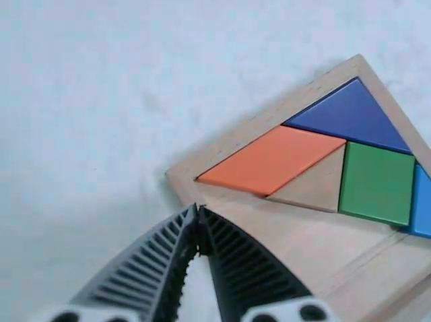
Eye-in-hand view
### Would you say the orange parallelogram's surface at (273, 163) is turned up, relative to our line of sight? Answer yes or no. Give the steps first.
Normal (right, down, forward): x=0.07, y=-0.18, z=-0.98
Result: Yes.

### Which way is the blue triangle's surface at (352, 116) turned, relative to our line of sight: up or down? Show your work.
Normal (right, down, forward): x=0.07, y=-0.19, z=-0.98
Result: Up.

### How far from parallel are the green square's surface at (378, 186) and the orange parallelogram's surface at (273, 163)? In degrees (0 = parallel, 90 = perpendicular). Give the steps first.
Normal (right, down, forward): x=0.07, y=-0.19, z=-0.98
Other normal: x=0.07, y=-0.18, z=-0.98
Result: 1°.

